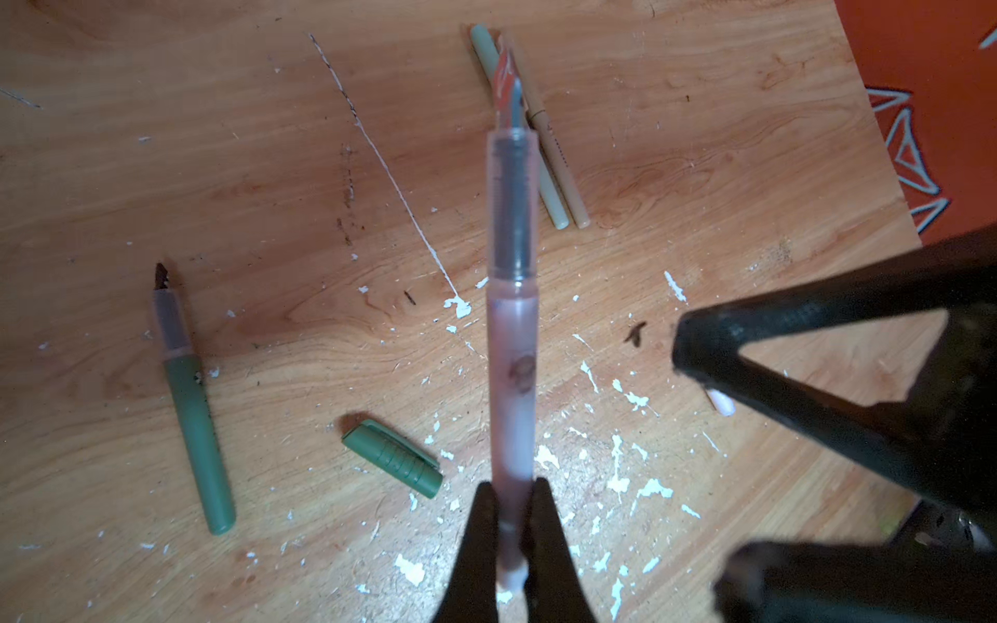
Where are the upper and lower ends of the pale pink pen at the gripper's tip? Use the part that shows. [510, 49] and [513, 591]
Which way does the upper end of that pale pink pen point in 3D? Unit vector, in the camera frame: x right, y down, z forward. x=-0.01, y=-0.96, z=-0.28
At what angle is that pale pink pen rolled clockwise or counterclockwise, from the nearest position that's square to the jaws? 0°
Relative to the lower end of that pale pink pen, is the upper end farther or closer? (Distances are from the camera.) closer
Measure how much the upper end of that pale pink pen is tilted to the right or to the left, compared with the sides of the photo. 0°
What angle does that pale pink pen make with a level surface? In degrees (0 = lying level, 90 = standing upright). 20°
